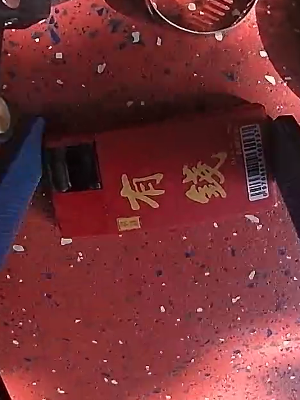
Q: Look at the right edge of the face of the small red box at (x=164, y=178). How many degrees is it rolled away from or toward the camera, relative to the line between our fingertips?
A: 0 degrees.
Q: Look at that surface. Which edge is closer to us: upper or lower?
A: Upper.
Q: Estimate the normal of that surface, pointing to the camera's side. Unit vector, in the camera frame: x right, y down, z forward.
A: x=-0.02, y=0.30, z=-0.95
